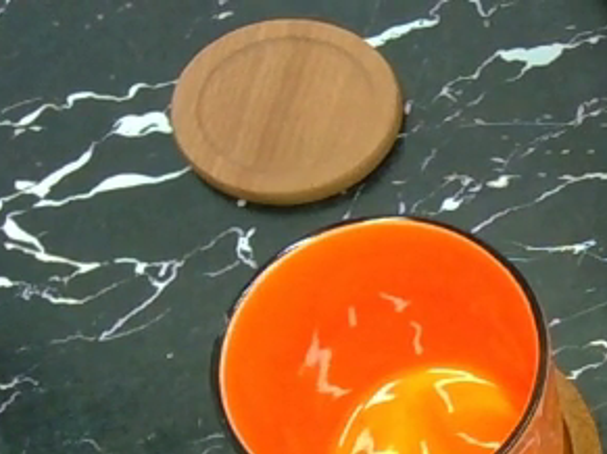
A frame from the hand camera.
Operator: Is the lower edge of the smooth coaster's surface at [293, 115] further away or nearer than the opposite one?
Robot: nearer
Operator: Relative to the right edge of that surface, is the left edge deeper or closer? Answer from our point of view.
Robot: deeper
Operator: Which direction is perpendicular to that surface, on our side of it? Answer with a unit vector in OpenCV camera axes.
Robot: x=-0.30, y=-0.57, z=-0.76
